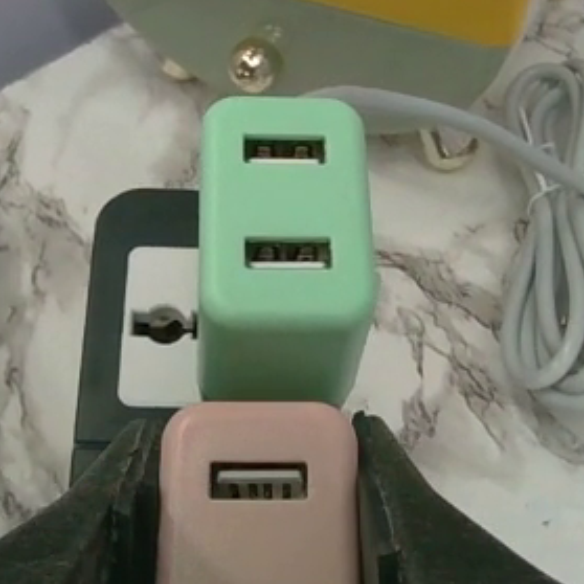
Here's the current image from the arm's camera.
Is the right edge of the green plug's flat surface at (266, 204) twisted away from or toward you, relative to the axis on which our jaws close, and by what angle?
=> 1 degree away from me
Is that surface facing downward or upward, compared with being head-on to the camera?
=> Upward
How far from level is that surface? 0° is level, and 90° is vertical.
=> 11 degrees
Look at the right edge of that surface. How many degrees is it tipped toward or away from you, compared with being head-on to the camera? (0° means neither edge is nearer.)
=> 2 degrees toward me
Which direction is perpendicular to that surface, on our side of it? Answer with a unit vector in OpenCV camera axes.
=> (0.00, -0.47, -0.88)
